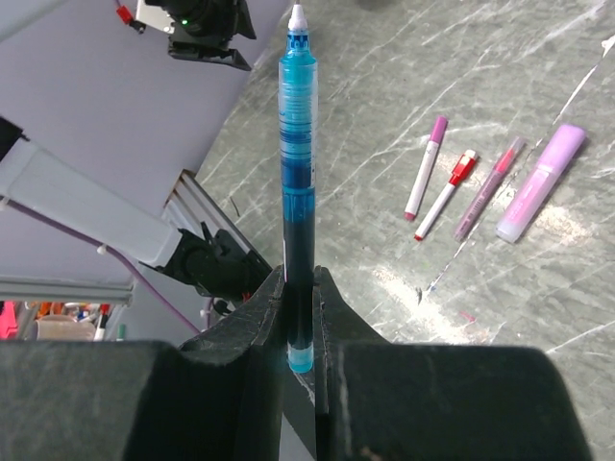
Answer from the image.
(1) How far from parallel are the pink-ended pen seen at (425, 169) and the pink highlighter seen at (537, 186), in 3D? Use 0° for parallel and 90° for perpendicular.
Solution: 15 deg
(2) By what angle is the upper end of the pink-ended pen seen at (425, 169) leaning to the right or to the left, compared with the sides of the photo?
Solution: right by 19 deg
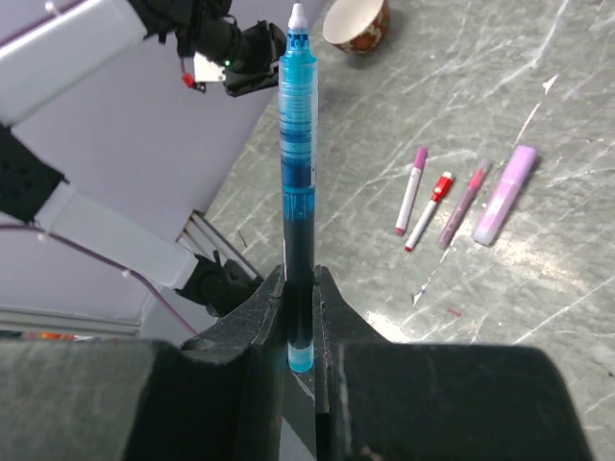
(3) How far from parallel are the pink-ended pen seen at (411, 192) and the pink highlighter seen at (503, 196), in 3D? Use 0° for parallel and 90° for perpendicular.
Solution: 15 deg
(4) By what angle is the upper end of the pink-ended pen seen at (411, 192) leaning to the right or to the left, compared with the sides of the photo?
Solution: right by 16 deg
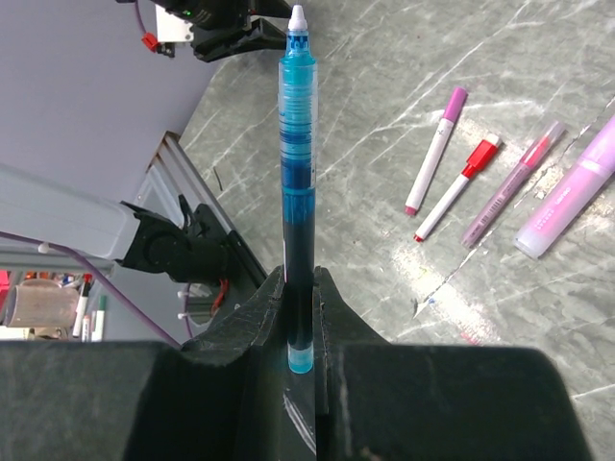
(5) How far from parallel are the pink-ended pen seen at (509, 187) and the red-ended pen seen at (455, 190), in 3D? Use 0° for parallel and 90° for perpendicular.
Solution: 3 deg
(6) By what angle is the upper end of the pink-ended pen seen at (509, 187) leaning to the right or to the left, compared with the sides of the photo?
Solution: right by 38 deg
